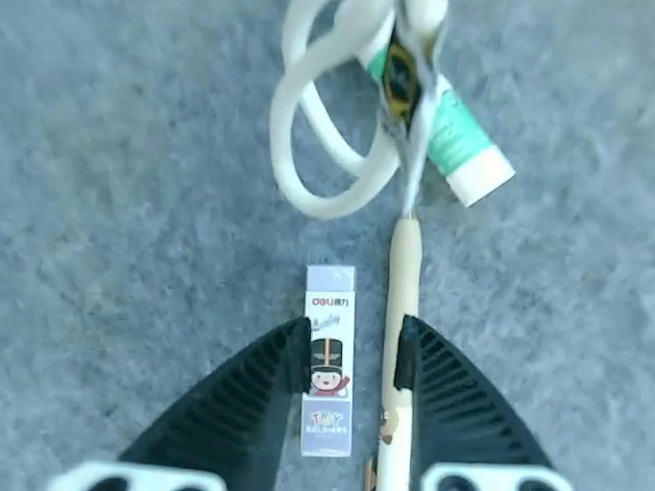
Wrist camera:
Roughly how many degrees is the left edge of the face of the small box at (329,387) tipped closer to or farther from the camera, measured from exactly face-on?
2 degrees closer
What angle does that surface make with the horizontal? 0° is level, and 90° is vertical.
6 degrees
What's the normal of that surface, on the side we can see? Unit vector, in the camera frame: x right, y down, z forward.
x=0.03, y=-0.19, z=-0.98
